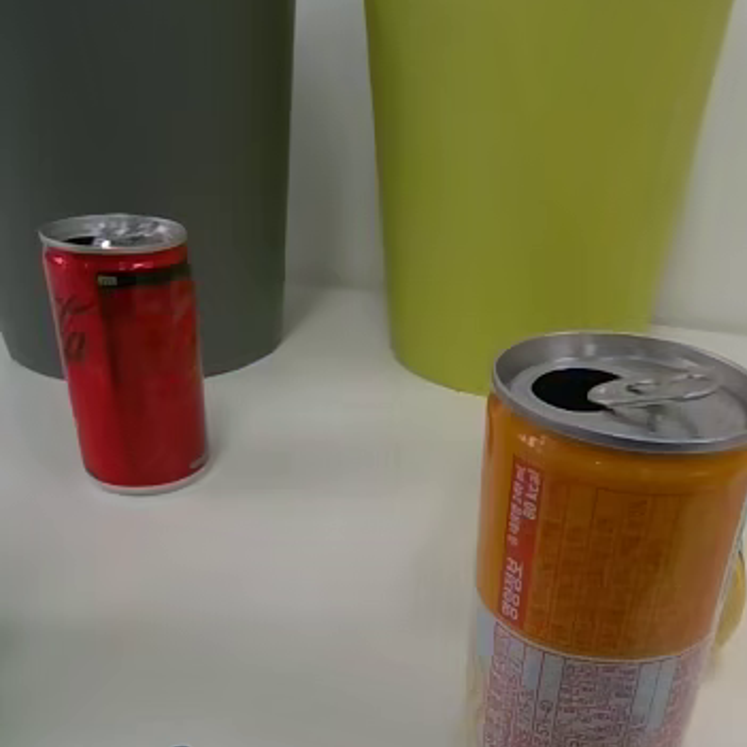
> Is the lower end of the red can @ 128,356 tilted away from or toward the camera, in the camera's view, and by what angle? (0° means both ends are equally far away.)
Away from the camera by 22 deg.
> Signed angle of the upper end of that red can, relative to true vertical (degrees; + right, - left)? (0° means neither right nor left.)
1
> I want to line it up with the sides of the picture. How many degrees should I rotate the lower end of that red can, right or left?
Turn it left by 7 deg.
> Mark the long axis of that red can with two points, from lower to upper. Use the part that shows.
145,491 and 110,213
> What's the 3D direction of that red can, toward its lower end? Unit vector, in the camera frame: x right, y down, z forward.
[-0.04, 0.93, 0.38]
